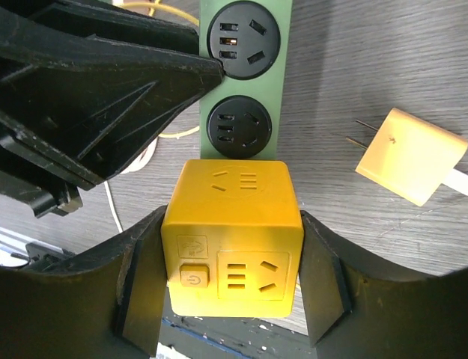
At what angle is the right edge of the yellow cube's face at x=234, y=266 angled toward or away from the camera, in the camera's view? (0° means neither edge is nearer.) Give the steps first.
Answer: Normal (right, down, forward): x=-0.01, y=0.45, z=-0.89
Result: 1 deg toward.
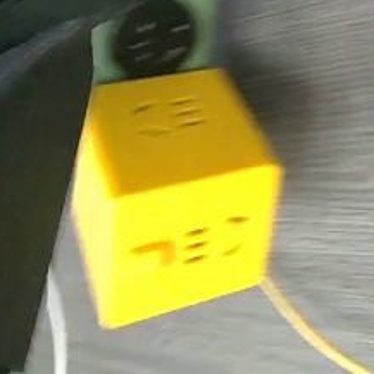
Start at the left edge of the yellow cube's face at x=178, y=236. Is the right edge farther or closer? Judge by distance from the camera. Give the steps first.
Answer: Normal (right, down, forward): x=0.33, y=0.61, z=-0.72
Result: Farther.
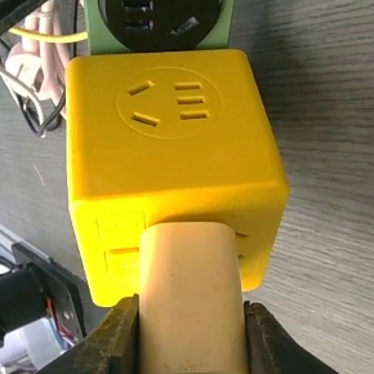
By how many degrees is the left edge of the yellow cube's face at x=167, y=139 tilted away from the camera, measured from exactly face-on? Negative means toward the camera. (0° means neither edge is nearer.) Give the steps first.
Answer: Normal (right, down, forward): x=0.04, y=-0.58, z=-0.81
Result: -1
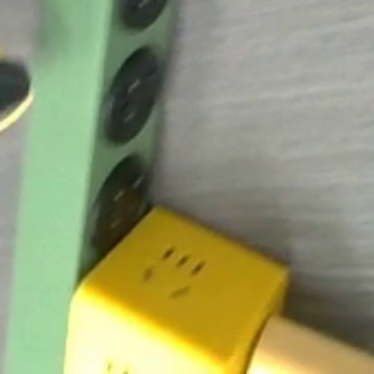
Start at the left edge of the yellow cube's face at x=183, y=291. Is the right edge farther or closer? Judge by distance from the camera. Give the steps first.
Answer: Normal (right, down, forward): x=0.12, y=-0.78, z=-0.62
Result: Farther.
